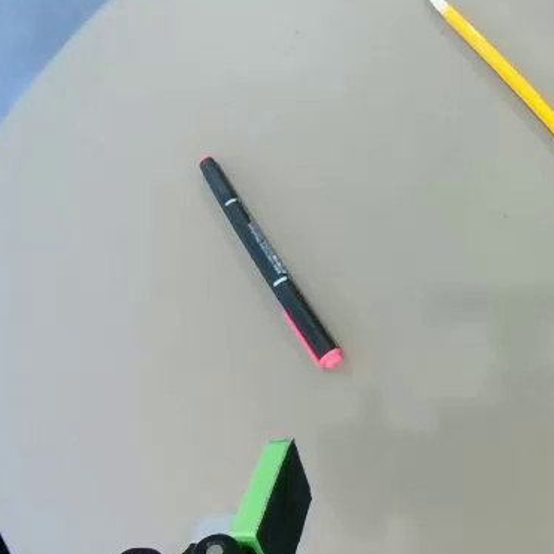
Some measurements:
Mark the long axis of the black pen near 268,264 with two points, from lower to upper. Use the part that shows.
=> 334,367 and 205,158
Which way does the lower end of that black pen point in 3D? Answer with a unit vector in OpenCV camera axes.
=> x=0.50, y=0.79, z=-0.36
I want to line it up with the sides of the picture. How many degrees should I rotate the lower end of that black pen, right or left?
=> Turn it left by 32°
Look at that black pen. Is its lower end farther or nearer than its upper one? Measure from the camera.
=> Nearer
